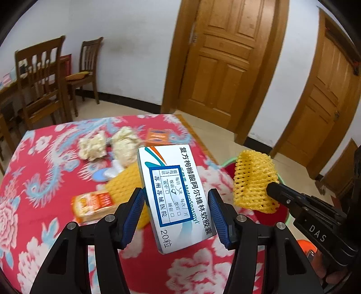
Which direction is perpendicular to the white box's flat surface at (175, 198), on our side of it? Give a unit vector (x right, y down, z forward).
(0.35, -0.49, -0.80)
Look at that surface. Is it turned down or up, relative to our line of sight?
Up
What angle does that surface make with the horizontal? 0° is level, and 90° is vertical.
21°
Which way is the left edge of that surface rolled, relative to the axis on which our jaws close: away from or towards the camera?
Towards
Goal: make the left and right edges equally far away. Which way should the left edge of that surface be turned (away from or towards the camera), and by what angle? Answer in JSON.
{"turn": "away", "degrees": 19}
